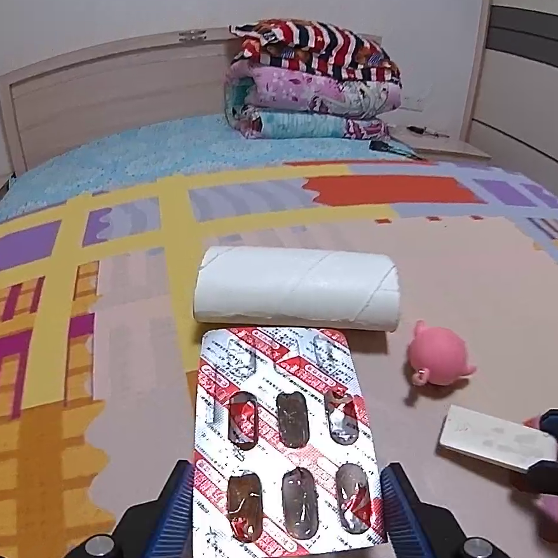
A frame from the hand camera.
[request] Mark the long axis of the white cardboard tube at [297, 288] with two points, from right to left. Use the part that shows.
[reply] [401, 296] and [193, 284]
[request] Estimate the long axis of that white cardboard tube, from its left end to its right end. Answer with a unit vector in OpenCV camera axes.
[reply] [1.00, 0.05, -0.03]
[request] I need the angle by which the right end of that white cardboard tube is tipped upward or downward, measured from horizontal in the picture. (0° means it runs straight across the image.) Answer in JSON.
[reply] {"direction": "down", "degrees": 3}
